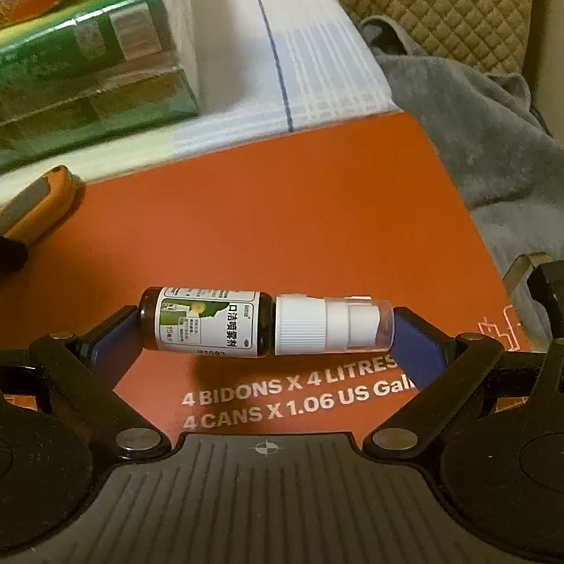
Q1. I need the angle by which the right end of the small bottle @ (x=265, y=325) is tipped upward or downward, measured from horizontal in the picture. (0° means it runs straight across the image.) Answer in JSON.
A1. {"direction": "down", "degrees": 2}

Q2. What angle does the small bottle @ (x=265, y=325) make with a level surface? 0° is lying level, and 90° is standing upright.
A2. 12 degrees.

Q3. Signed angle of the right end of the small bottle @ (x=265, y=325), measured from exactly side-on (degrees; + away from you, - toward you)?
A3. 2

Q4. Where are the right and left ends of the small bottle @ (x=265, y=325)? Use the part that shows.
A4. (x=393, y=325) and (x=138, y=319)

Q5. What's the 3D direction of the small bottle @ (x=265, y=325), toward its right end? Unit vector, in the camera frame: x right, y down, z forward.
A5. x=1.00, y=0.03, z=0.06

